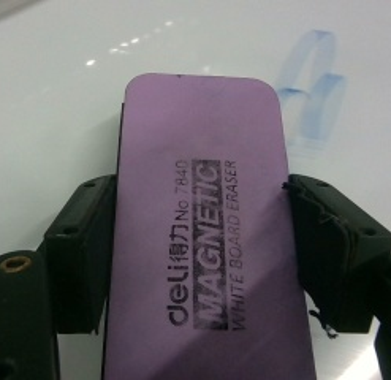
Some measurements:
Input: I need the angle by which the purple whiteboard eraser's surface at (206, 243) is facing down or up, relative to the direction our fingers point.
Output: up by 40 degrees
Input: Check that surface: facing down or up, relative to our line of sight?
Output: up
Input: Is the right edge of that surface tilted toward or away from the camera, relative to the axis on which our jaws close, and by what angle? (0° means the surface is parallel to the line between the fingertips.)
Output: away by 4 degrees
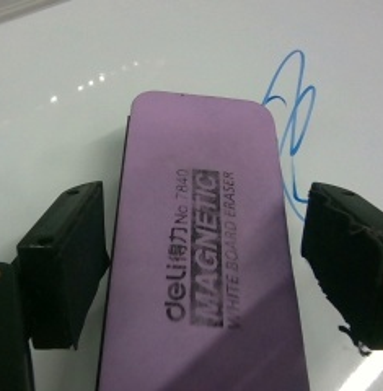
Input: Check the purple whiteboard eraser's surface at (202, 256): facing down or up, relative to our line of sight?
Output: up
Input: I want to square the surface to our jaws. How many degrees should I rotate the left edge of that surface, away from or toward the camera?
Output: turn it away from the camera by 6 degrees
